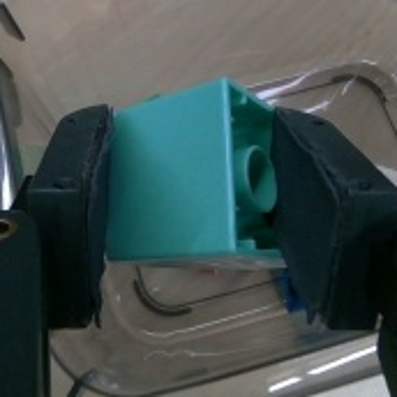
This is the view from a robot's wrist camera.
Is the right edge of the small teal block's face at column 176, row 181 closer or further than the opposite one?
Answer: Closer.
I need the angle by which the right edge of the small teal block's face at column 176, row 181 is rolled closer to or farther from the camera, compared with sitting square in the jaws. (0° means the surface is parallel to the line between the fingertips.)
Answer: Closer by 37 deg.
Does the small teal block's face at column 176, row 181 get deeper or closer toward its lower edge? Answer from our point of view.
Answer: Closer.
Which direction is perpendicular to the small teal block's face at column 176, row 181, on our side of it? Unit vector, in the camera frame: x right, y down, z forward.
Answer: [-0.52, -0.14, -0.84]
